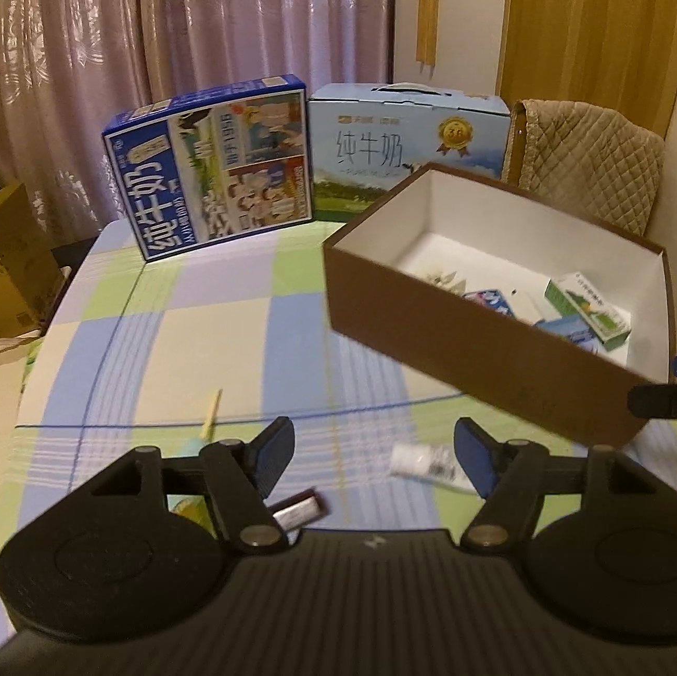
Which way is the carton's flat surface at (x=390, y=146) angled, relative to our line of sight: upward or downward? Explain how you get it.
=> Normal (right, down, forward): (-0.22, 0.74, -0.63)
Result: down
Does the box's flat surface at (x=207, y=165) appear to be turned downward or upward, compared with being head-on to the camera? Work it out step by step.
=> Normal (right, down, forward): (0.31, 0.71, -0.63)
Result: down
